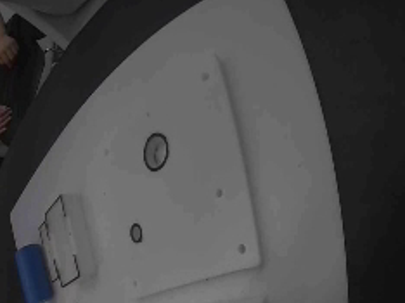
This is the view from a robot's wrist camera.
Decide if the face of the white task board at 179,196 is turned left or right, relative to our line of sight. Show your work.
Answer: Normal (right, down, forward): [-0.47, -0.20, -0.86]
Result: Left.
